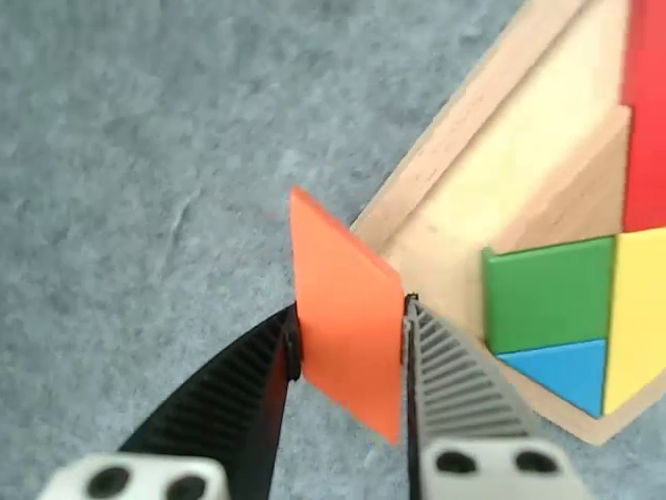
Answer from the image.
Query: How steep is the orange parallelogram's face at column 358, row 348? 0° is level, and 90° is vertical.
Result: 17 degrees
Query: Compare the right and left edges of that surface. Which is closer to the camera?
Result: the right edge
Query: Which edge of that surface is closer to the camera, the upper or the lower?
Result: the upper edge
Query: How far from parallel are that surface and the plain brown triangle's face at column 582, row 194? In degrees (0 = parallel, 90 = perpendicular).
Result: 17 degrees
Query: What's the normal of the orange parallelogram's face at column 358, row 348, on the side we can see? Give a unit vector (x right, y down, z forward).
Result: [-0.31, 0.47, -0.83]
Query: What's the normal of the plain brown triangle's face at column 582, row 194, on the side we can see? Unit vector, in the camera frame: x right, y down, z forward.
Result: [-0.02, 0.41, -0.91]
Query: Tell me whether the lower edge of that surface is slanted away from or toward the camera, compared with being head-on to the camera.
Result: away from the camera
